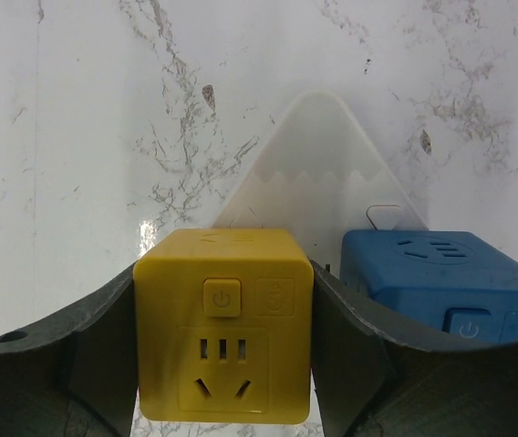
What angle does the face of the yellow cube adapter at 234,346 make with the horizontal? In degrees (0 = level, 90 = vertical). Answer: 3 degrees
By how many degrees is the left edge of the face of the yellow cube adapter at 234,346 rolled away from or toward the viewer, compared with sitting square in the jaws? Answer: 4 degrees away
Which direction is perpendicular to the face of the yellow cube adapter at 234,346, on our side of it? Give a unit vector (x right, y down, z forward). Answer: x=0.02, y=0.00, z=-1.00
